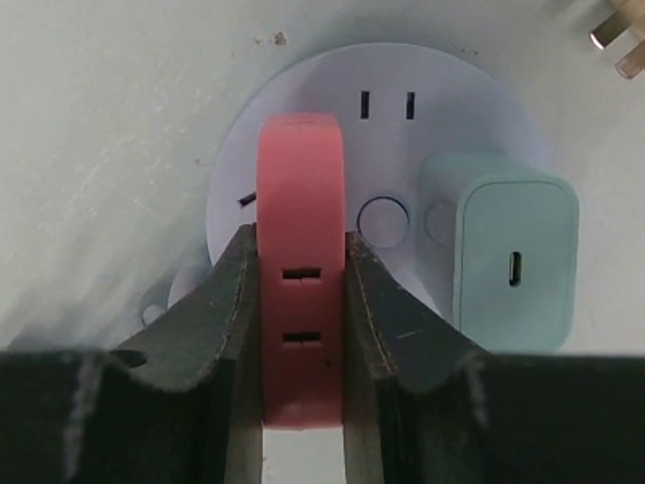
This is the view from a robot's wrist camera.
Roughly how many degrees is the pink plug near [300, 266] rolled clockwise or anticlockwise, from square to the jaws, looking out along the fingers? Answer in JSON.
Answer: {"direction": "anticlockwise", "degrees": 1}
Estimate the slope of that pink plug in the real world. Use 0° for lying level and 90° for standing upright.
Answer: 1 deg.
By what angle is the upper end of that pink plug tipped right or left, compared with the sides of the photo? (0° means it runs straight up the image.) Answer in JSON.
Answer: {"direction": "left", "degrees": 1}
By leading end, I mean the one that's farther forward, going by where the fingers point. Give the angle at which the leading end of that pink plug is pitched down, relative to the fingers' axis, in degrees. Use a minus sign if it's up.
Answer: -47
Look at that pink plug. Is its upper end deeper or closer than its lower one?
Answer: Closer.
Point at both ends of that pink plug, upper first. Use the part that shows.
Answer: [298, 114] and [303, 427]
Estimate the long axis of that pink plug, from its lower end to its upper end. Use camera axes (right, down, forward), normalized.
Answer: (-0.01, -0.97, -0.25)
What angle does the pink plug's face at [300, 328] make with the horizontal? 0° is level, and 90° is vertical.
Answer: 2 deg.
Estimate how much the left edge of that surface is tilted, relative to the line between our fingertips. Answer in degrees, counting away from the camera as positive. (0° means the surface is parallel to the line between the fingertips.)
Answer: -2
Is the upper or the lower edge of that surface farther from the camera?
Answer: The lower edge.
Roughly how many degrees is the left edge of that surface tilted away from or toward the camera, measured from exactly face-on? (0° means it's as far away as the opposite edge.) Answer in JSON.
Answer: {"direction": "toward", "degrees": 1}
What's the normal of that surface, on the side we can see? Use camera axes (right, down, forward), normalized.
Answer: (0.05, 0.30, -0.95)
